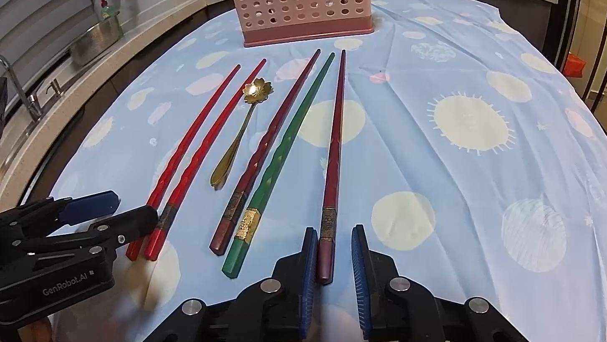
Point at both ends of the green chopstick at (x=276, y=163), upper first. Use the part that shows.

(x=333, y=53) and (x=228, y=276)

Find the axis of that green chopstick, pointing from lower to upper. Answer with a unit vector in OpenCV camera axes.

x=0.28, y=-0.75, z=0.60

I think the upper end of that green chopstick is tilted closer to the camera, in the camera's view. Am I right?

No

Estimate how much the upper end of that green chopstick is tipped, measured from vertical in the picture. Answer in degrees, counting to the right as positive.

25

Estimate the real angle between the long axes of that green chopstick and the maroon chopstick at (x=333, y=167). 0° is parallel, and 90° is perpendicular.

9°

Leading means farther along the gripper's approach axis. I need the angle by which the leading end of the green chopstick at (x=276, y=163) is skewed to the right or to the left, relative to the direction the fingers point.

Right by 15°

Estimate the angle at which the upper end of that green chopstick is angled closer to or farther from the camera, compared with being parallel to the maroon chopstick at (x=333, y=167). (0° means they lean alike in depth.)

Closer by 3°

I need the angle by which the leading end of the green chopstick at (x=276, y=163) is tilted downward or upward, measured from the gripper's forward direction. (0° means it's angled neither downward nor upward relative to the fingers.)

Up by 35°

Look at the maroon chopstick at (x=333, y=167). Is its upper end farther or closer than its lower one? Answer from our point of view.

Farther

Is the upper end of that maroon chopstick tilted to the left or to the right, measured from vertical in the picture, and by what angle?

Right by 5°

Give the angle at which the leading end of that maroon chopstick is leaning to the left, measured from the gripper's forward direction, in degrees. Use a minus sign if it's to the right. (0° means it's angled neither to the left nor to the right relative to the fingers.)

-4

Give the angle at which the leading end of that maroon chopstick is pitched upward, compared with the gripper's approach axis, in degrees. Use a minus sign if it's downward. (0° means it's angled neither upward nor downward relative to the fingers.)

35

